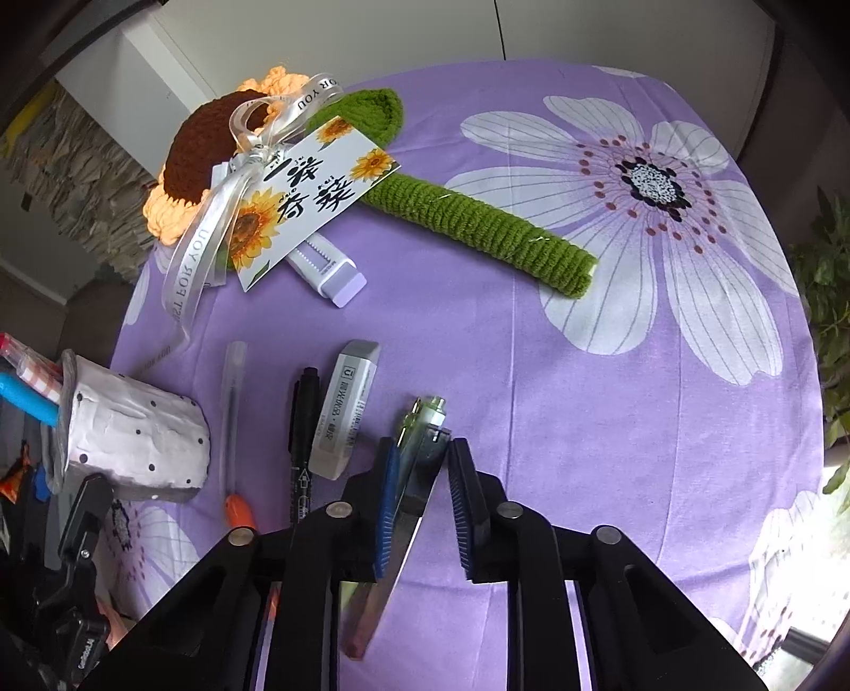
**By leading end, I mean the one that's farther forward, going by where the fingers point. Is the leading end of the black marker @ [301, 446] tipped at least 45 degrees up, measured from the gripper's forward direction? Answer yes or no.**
yes

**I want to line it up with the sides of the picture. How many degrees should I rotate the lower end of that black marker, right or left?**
turn it 3 degrees right

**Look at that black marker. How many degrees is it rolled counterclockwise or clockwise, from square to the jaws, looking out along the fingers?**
1 degree clockwise

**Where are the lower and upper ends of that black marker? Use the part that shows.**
[300, 525] and [308, 366]

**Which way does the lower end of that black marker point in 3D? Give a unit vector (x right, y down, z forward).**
(-0.01, 0.94, -0.34)

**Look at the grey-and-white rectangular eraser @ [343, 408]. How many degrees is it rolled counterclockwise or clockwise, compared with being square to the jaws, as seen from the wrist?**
19 degrees clockwise

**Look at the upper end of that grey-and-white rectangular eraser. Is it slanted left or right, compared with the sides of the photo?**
right

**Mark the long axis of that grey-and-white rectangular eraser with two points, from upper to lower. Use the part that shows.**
[366, 338] and [321, 477]

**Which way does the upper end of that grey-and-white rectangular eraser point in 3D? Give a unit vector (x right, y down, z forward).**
(0.28, -0.92, 0.26)

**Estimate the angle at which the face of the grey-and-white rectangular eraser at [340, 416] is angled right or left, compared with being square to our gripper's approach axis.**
16 degrees left

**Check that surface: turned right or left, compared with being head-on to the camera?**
left

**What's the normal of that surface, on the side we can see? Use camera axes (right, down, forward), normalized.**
(-0.22, -0.31, -0.92)

